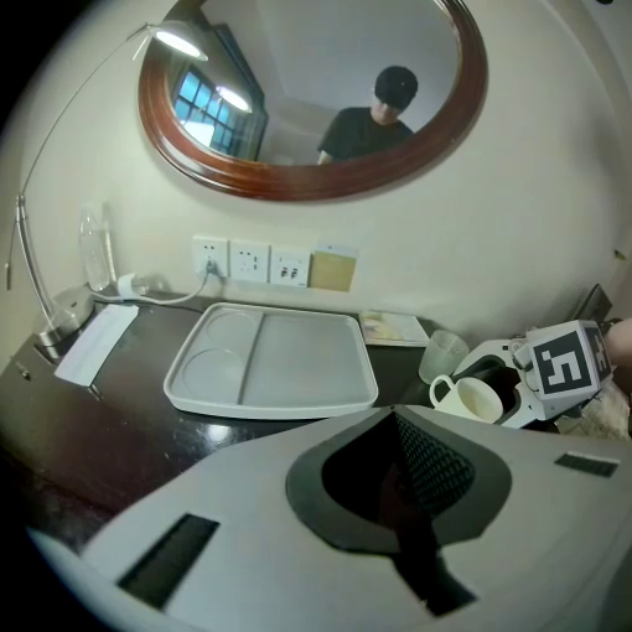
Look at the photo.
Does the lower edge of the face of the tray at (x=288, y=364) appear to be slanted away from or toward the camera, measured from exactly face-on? Toward.
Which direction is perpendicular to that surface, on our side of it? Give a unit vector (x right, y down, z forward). (0.14, -0.80, -0.59)
